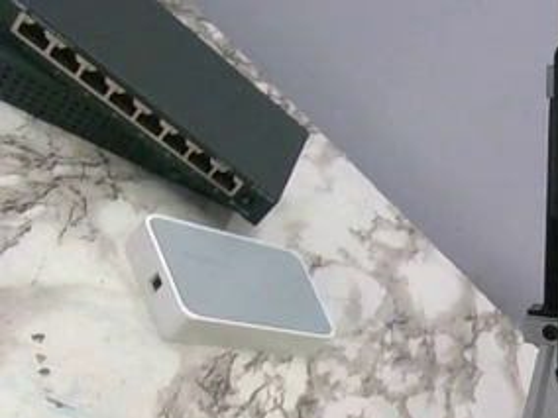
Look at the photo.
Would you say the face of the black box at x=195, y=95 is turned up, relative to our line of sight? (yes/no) Yes.
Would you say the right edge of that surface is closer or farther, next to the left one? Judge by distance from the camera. Farther.
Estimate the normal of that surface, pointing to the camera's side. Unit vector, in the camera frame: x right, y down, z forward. [0.57, -0.62, -0.54]
